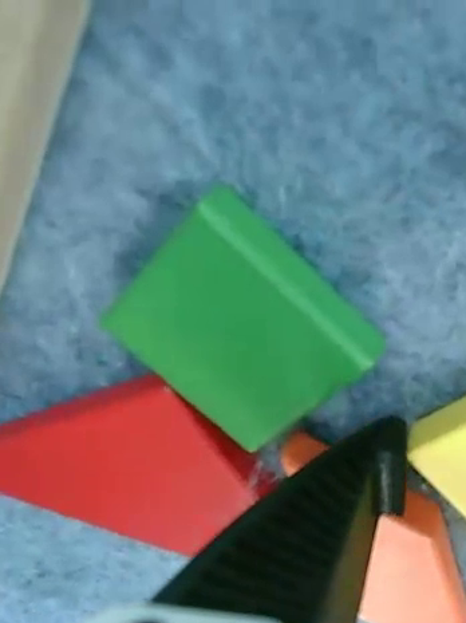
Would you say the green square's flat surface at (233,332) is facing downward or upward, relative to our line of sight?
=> down
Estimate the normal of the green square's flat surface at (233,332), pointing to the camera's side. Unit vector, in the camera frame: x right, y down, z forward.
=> (-0.45, 0.50, -0.74)
